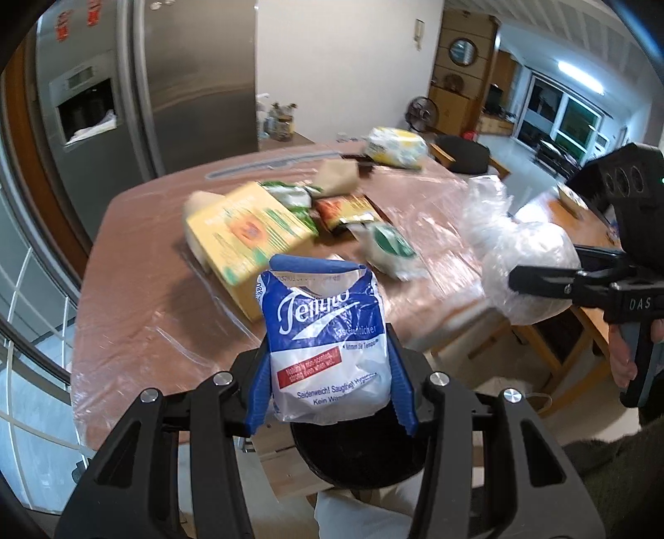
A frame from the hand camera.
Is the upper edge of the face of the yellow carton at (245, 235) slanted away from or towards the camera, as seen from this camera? Away
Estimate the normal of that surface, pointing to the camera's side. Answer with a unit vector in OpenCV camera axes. (0.10, -0.52, -0.85)
